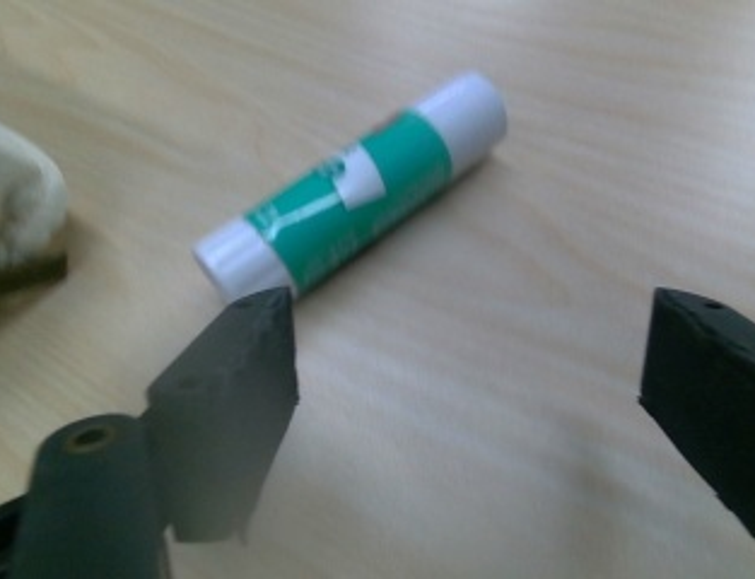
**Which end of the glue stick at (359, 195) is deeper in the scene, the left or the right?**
The right end

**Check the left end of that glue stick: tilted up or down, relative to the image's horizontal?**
Down

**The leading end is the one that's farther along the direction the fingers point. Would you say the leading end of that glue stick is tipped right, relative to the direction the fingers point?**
Yes

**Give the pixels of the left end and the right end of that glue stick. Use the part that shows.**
(219, 292) and (500, 97)

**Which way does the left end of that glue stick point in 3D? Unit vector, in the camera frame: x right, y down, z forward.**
x=-0.76, y=0.60, z=-0.26

